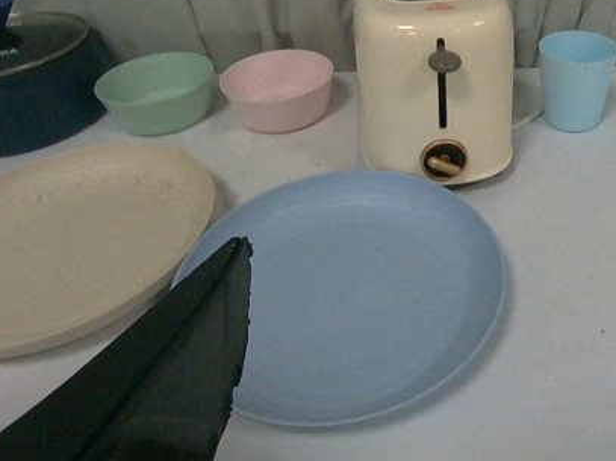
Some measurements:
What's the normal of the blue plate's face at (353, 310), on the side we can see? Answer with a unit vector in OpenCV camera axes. [-0.15, -0.74, -0.66]
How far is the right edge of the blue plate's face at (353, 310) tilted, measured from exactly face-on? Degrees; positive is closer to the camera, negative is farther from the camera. 9
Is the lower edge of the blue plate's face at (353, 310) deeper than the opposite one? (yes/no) no
